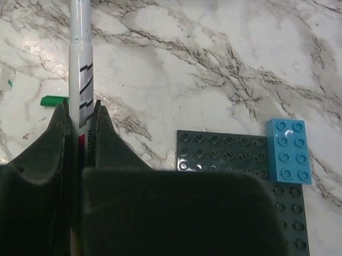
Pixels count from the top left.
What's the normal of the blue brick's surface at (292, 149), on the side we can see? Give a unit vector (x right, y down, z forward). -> [0.06, -0.20, -0.98]
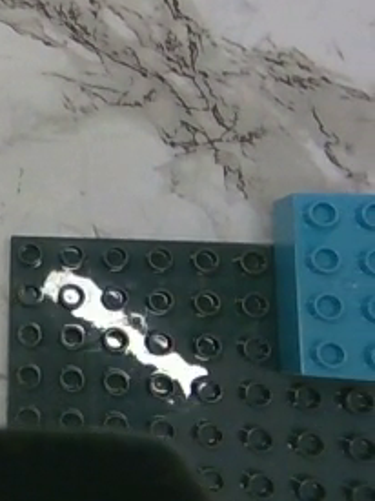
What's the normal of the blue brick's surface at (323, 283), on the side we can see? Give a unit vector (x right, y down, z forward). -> [0.21, -0.12, -0.97]
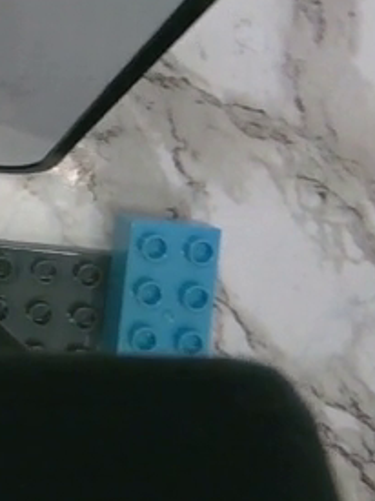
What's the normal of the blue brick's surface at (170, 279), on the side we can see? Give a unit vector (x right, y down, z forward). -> [0.33, 0.17, -0.93]
